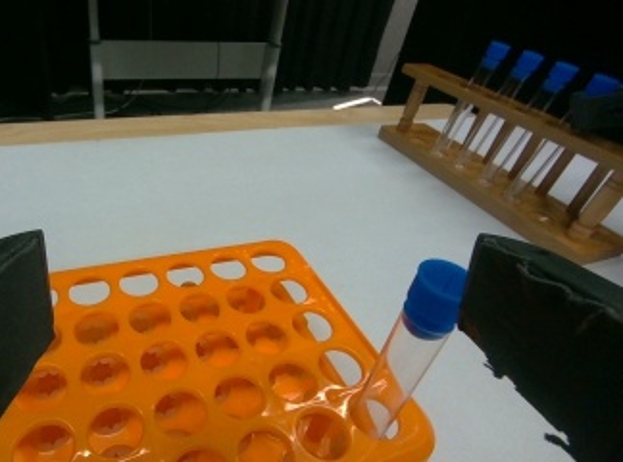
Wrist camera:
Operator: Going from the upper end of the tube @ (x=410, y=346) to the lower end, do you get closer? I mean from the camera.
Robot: nope
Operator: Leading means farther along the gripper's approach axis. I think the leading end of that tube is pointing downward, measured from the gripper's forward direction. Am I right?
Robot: yep
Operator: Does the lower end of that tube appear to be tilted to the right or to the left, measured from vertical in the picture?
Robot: to the left
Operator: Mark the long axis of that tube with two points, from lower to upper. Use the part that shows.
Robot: (x=365, y=429) and (x=455, y=263)
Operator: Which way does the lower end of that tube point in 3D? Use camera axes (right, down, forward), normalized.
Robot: (-0.20, 0.81, 0.56)
